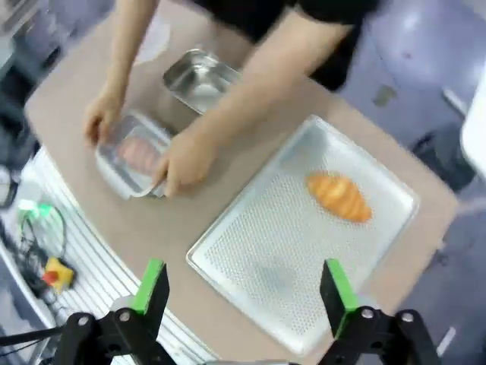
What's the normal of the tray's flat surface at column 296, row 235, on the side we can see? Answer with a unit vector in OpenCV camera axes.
x=-0.11, y=-0.26, z=-0.96
